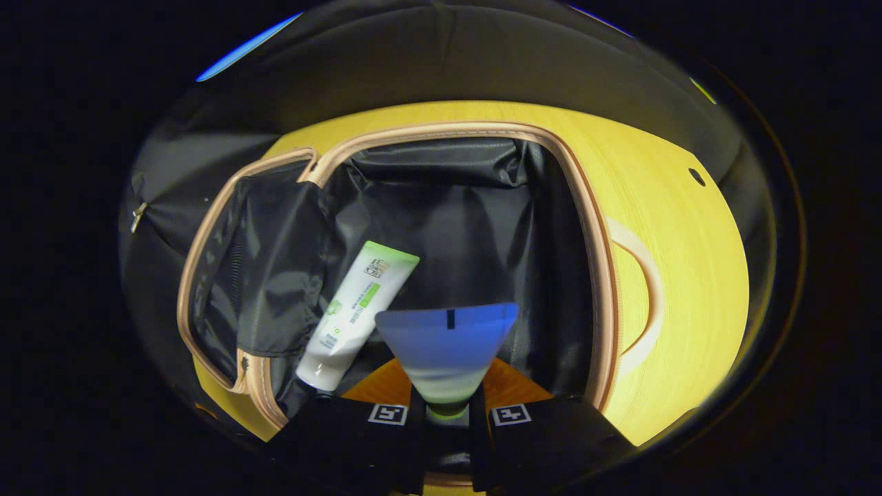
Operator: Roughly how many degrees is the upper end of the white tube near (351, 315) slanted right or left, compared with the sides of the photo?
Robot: Right by 29°
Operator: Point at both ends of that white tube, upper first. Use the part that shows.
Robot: (394, 244) and (315, 387)
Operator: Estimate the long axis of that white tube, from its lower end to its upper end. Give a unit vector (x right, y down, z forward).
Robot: [0.38, -0.81, 0.46]
